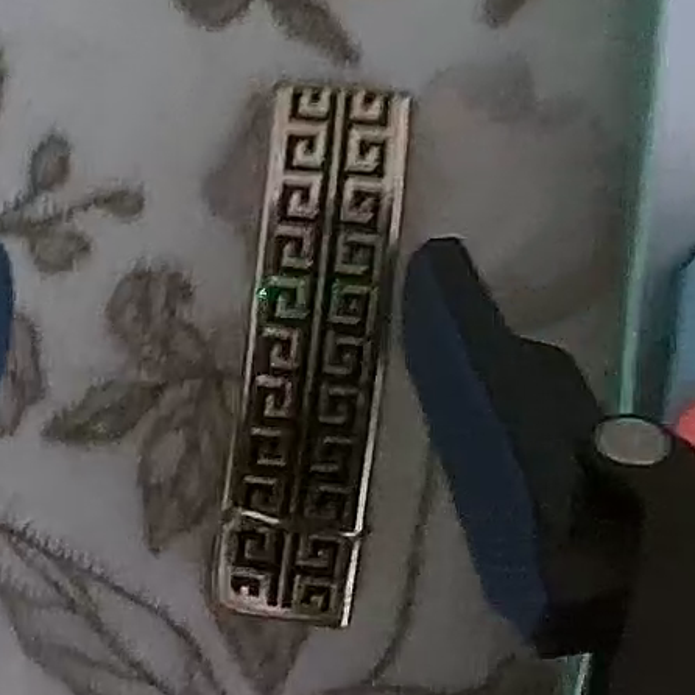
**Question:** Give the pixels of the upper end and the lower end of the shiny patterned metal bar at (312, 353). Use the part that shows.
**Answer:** (343, 84) and (273, 619)

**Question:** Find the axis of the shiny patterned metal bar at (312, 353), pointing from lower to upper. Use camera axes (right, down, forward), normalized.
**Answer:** [0.11, -0.99, -0.08]

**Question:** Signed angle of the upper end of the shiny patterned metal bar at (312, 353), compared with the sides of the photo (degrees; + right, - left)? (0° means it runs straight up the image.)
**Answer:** 7

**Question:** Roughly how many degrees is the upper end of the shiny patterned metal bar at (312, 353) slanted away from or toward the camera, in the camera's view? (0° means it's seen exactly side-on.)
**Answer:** 6 degrees toward the camera.

